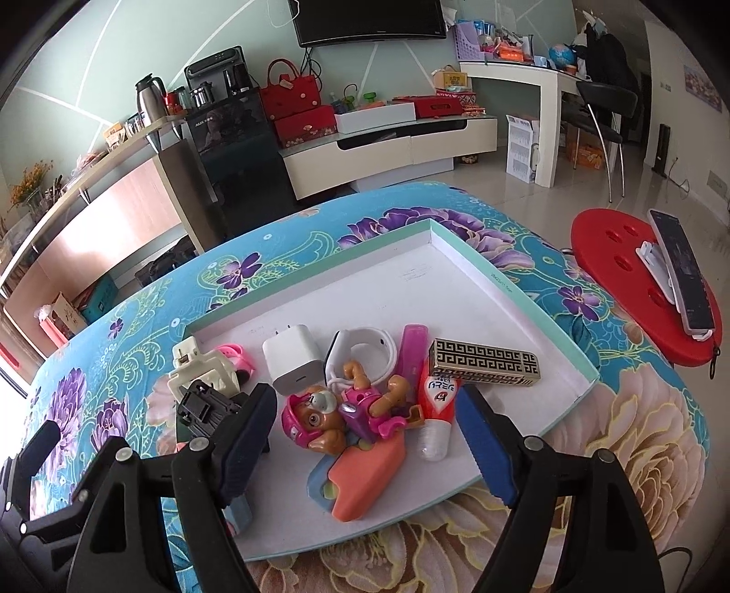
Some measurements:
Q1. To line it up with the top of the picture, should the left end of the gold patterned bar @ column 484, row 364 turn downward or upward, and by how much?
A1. turn it 8 deg downward

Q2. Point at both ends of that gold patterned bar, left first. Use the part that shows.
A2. column 428, row 356 and column 541, row 371

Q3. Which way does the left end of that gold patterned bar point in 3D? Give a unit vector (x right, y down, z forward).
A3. x=-0.99, y=-0.17, z=0.00

